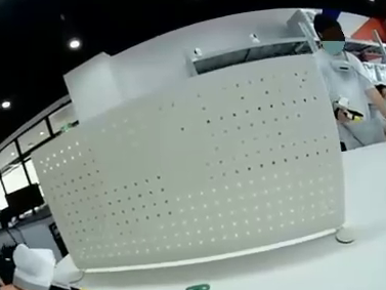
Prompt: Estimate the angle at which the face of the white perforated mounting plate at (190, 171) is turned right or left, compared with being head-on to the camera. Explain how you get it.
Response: Normal (right, down, forward): x=-0.09, y=0.06, z=-0.99
Result: 6° left.

